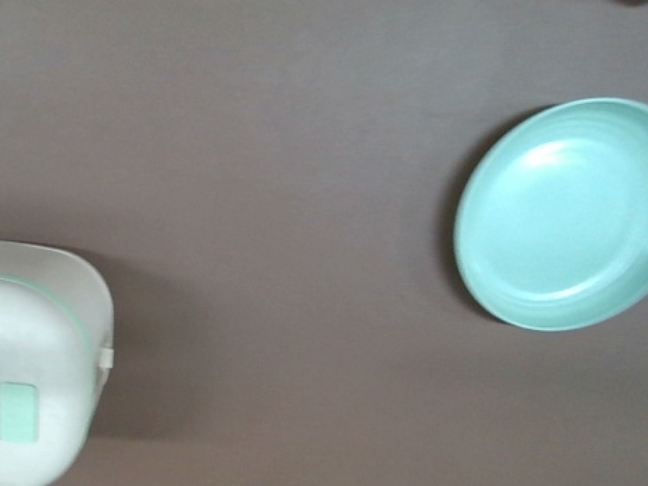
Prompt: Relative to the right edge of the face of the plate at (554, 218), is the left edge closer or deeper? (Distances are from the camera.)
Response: closer

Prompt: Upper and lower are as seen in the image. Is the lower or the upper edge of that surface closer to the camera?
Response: upper

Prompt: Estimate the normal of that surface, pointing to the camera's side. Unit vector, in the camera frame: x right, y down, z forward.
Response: (0.20, 0.18, -0.96)

